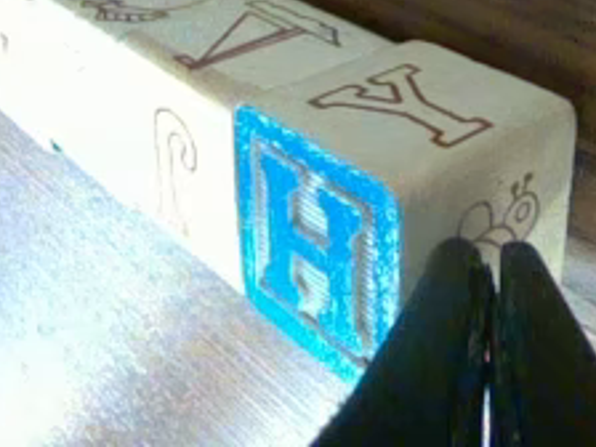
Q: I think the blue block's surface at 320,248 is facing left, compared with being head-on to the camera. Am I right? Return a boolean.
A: true
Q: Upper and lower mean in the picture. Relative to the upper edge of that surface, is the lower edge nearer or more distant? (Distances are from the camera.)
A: more distant
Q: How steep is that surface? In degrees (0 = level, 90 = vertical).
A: 1°
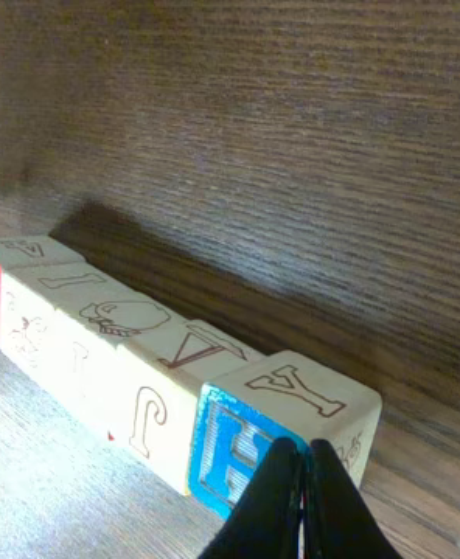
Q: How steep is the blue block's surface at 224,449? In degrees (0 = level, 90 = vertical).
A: 4°
